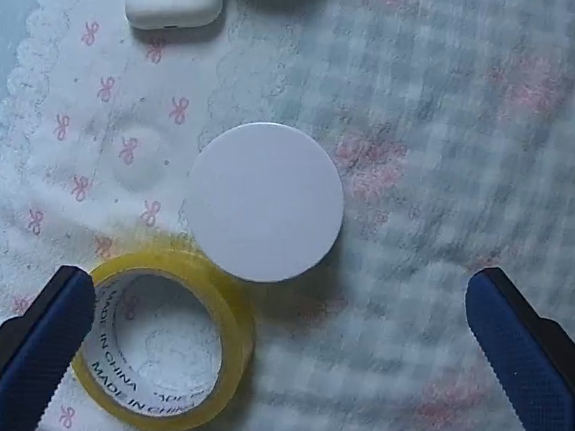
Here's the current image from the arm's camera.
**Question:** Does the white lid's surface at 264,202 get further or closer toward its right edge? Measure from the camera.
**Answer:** Closer.

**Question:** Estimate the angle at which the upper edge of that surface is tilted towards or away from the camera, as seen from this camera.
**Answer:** Towards the camera by 4 degrees.

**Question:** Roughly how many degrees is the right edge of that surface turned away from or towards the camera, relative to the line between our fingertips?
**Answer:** Towards the camera by 7 degrees.

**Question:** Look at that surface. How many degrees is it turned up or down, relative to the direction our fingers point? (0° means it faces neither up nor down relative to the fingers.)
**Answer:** Up by 18 degrees.

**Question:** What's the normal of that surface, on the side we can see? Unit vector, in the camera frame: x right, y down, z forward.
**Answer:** x=-0.09, y=0.10, z=-0.99

